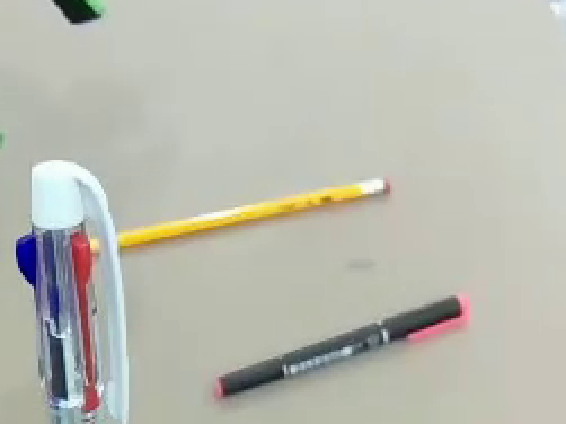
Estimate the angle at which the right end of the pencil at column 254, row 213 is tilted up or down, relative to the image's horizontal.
up by 12°
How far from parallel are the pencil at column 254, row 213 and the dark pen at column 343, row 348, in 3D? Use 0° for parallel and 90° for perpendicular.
6°
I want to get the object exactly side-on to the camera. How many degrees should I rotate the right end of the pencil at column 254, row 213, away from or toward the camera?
turn it toward the camera by 8°
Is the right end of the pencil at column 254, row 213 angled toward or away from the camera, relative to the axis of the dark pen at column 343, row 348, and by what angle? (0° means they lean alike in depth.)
toward the camera by 4°
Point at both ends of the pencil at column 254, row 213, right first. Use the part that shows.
column 389, row 186 and column 119, row 241
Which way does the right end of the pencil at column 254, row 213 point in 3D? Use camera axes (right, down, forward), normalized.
x=0.97, y=-0.20, z=0.16
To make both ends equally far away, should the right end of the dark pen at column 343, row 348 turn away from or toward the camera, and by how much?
turn it toward the camera by 15°
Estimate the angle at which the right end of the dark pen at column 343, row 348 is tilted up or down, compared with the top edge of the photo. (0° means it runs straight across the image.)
up by 18°
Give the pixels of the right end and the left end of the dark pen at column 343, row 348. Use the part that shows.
column 469, row 306 and column 215, row 388
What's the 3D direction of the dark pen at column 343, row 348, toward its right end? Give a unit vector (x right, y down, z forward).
x=0.93, y=-0.28, z=0.23
